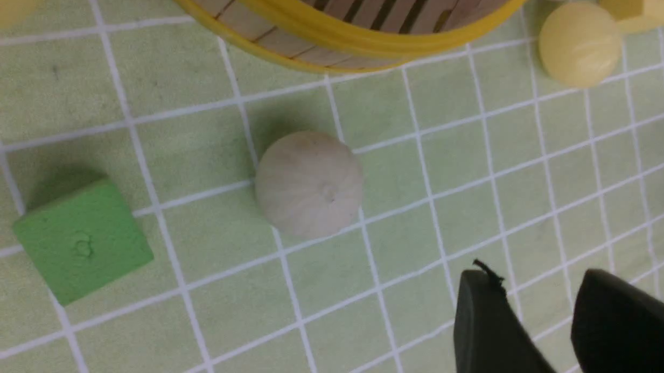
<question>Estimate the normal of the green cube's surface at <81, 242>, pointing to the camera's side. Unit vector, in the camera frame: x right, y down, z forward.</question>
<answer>[0.39, 0.03, -0.92]</answer>
